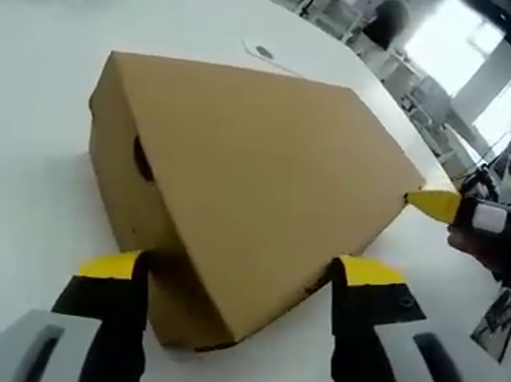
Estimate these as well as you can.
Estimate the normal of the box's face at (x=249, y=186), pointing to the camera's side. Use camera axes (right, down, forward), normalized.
x=0.53, y=-0.50, z=-0.68
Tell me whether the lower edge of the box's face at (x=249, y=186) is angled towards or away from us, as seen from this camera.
Towards us
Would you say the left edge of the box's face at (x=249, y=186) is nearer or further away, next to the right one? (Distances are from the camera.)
Nearer
